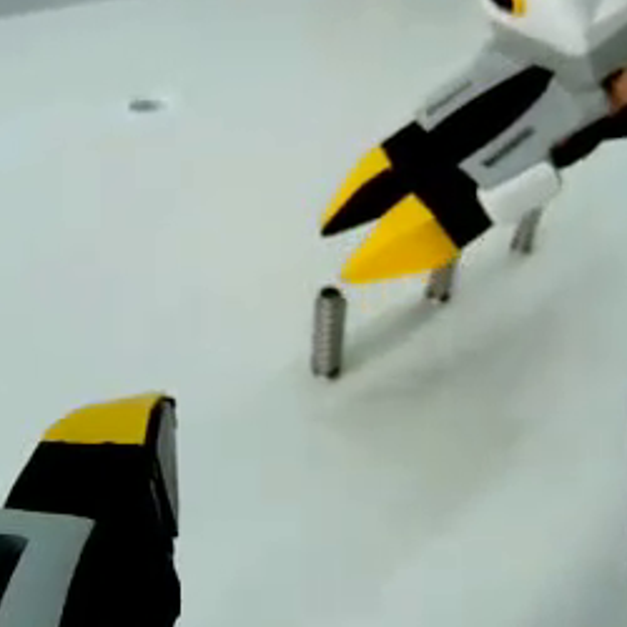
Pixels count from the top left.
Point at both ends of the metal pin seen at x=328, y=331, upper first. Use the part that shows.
x=332, y=286 and x=324, y=376
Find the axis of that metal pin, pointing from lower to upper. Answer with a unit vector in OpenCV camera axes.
(0.05, -0.71, -0.70)
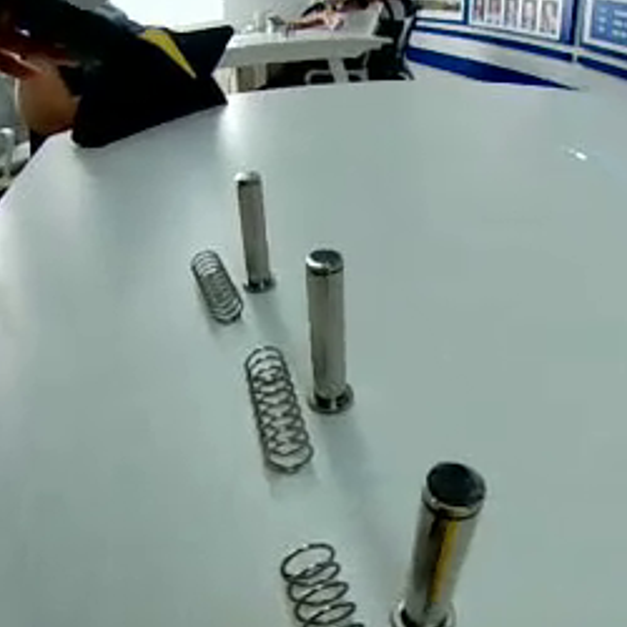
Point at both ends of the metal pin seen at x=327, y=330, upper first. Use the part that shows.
x=322, y=249 and x=332, y=412
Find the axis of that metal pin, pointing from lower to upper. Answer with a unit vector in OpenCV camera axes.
(-0.07, -0.83, -0.56)
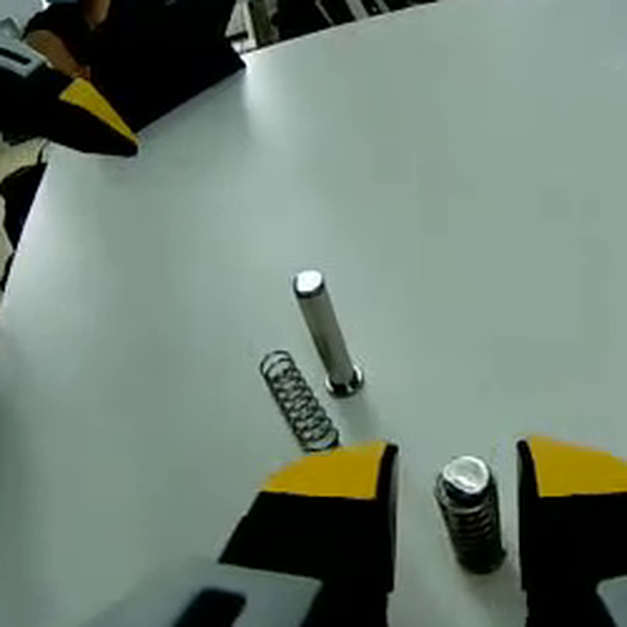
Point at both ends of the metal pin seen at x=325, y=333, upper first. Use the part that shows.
x=303, y=270 and x=350, y=394
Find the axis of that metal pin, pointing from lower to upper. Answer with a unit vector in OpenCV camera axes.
(-0.26, -0.71, -0.66)
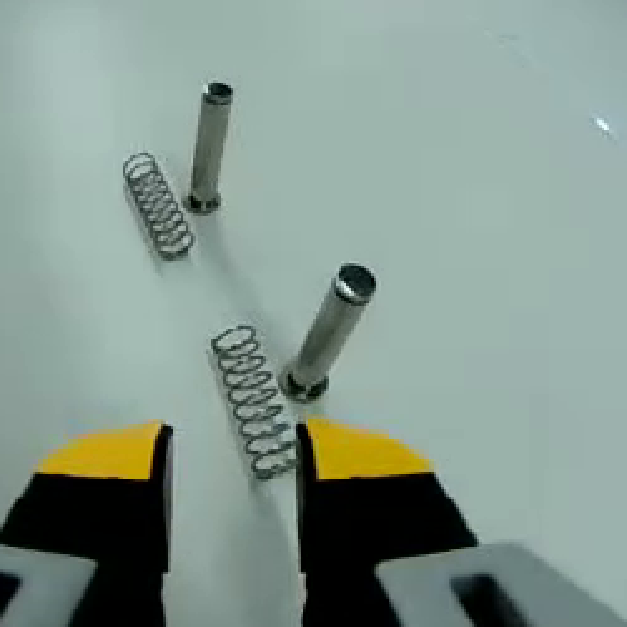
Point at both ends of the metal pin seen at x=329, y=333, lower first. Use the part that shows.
x=294, y=398 and x=362, y=266
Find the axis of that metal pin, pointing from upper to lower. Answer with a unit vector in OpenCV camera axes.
(-0.25, 0.57, 0.79)
